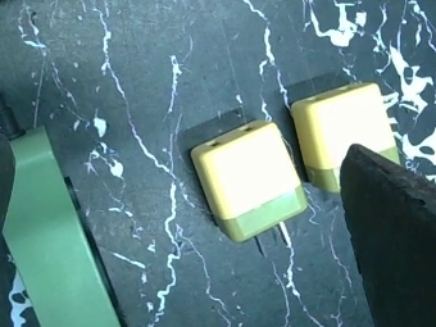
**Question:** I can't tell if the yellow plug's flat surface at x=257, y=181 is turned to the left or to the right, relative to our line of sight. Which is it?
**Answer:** to the right

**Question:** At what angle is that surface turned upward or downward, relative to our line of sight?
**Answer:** 9 deg downward

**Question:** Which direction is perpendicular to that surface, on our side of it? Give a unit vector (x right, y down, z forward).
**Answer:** (0.28, 0.11, -0.95)

